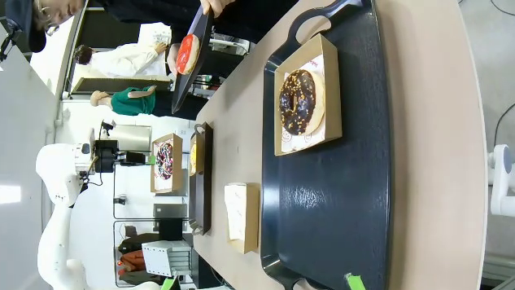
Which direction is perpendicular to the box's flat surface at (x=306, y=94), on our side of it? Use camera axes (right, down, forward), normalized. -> x=-0.88, y=-0.10, z=-0.47
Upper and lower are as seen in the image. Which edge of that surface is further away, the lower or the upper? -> upper
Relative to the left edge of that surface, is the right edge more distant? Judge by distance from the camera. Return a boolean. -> false
